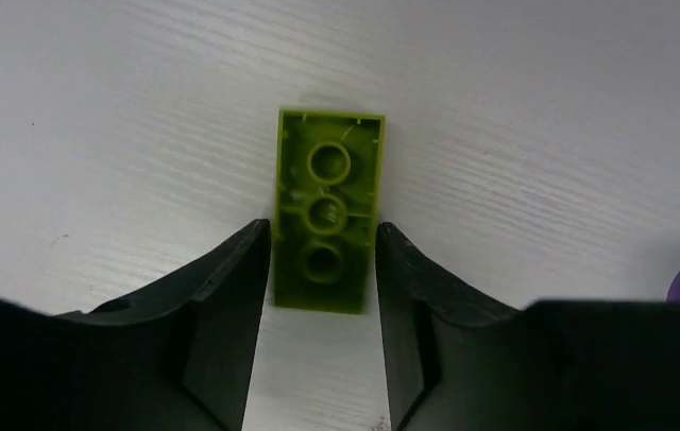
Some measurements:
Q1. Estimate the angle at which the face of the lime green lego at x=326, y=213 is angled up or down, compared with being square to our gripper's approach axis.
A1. 41 degrees up

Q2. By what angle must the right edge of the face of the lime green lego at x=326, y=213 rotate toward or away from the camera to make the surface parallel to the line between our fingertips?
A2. Turn it 1 degree away from the camera

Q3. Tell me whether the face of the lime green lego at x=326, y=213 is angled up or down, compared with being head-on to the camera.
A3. Down

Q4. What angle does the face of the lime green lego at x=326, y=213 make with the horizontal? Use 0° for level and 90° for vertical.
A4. 0 degrees

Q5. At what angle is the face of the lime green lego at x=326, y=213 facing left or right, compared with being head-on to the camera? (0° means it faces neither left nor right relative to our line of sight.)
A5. 2 degrees left

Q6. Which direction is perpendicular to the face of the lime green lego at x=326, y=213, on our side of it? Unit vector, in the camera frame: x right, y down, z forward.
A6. [-0.01, 0.25, -0.97]

